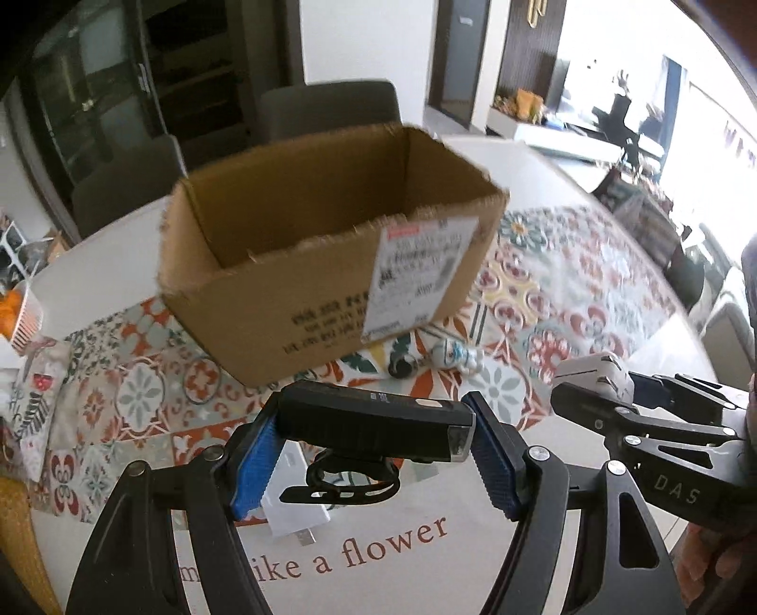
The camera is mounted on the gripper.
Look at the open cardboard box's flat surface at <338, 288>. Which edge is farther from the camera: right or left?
the right edge

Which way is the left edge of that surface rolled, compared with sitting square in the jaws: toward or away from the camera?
toward the camera

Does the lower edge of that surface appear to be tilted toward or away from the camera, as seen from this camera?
away from the camera

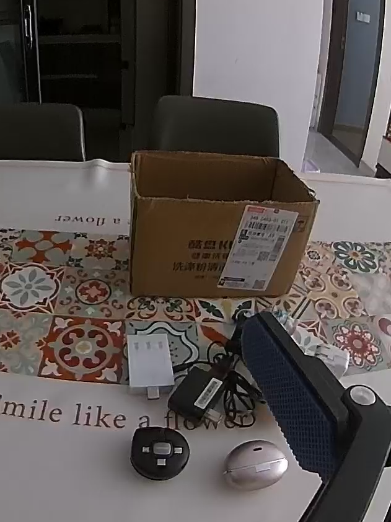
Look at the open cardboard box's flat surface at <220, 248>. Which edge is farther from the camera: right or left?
the right edge

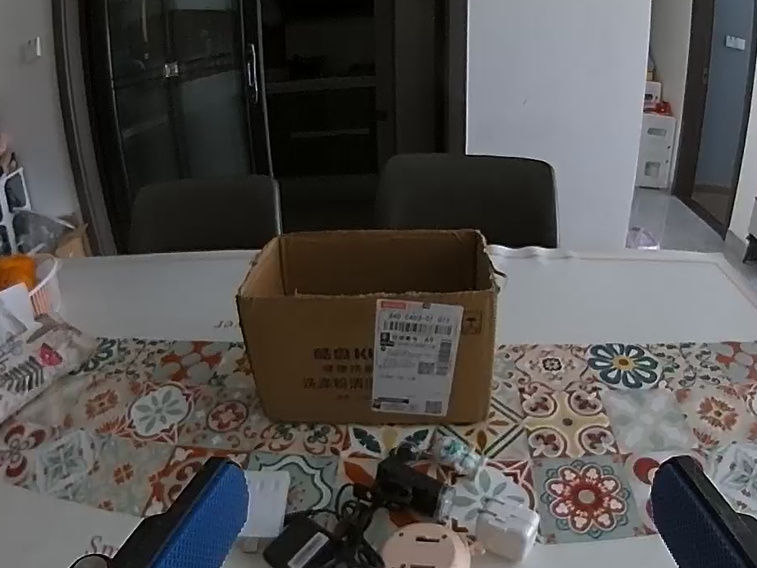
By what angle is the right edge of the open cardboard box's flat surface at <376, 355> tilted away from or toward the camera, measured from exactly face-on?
7 degrees toward the camera

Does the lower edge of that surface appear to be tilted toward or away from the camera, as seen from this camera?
away from the camera

